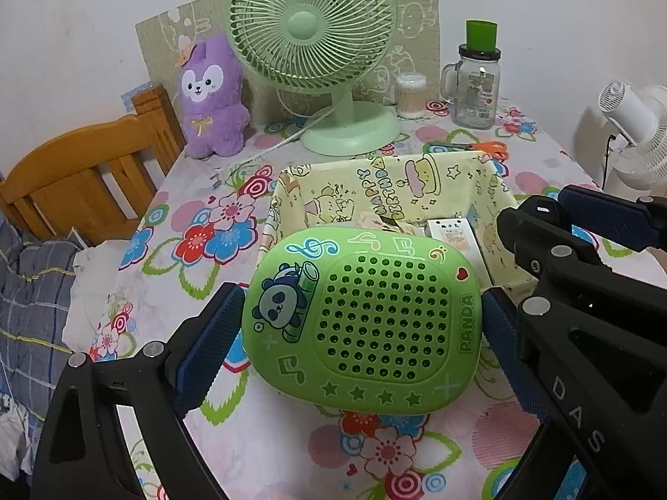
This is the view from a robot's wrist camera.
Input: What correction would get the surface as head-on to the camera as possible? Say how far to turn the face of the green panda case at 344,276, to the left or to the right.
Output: Turn it to the right by 4°
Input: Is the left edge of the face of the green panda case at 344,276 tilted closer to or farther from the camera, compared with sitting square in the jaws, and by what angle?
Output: Farther from the camera by 2°
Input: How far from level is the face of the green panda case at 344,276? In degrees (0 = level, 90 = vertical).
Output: 12°
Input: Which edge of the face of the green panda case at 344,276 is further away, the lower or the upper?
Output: The upper edge
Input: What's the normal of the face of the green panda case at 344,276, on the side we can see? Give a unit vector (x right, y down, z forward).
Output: x=-0.09, y=-0.47, z=-0.88
